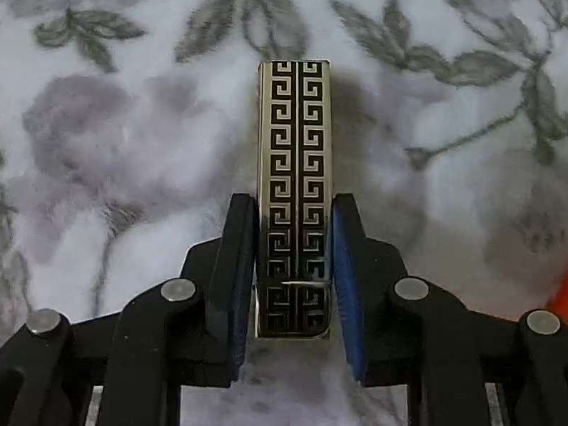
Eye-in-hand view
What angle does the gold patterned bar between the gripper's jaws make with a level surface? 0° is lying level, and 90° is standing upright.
3 deg

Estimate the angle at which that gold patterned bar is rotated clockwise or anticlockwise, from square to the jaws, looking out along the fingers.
clockwise by 1 deg

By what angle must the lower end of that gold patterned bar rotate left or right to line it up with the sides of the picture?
turn it right by 1 deg

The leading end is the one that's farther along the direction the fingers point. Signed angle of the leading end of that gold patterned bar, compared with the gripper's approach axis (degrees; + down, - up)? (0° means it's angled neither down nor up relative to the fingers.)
-58

